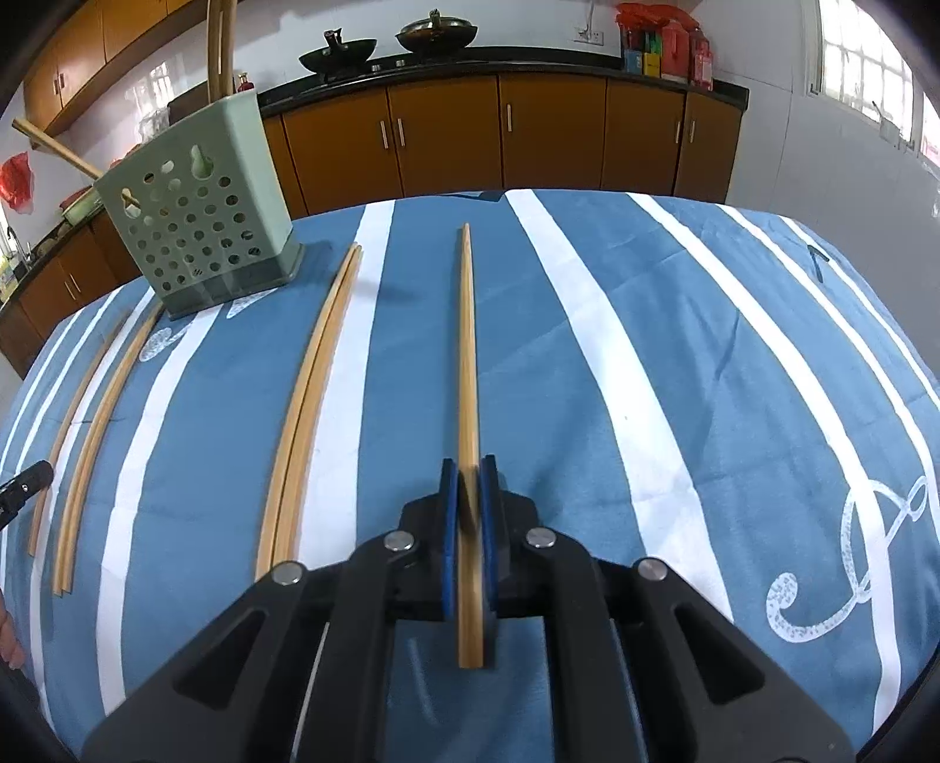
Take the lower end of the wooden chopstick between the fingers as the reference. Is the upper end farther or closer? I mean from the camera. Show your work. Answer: Ends: upper <466, 223>; lower <470, 668>
Axis, lower to upper (right, down, forward): [-0.01, -0.78, 0.63]
Result: farther
